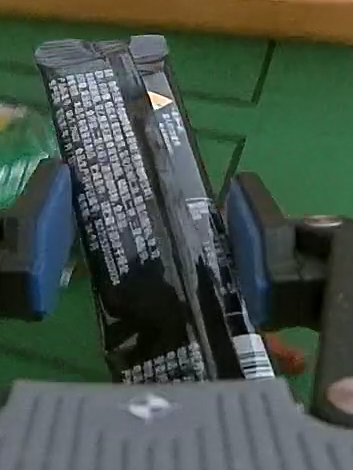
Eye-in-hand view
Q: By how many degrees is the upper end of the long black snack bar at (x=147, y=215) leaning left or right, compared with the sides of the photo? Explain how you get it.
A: Ends: upper (x=100, y=26); lower (x=196, y=401)
Result: 14 degrees left.
